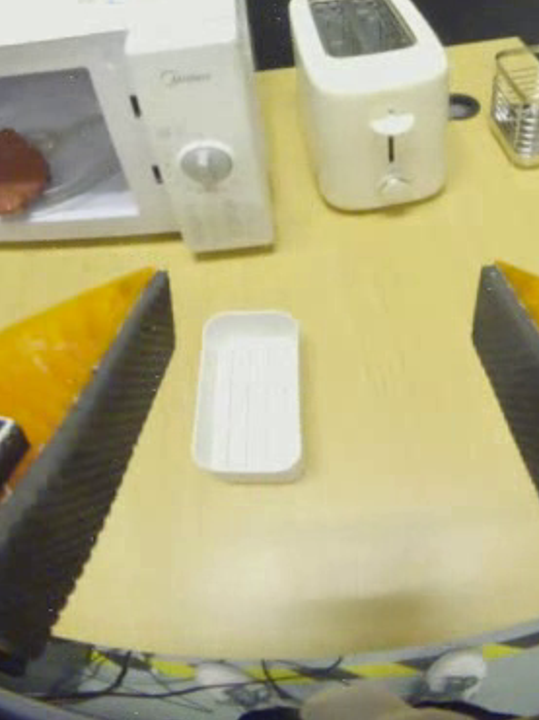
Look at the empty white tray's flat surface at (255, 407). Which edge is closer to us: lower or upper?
lower
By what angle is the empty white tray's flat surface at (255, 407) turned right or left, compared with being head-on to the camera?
12 degrees left
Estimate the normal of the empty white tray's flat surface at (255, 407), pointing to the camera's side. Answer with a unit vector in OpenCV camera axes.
[-0.18, -0.43, -0.89]
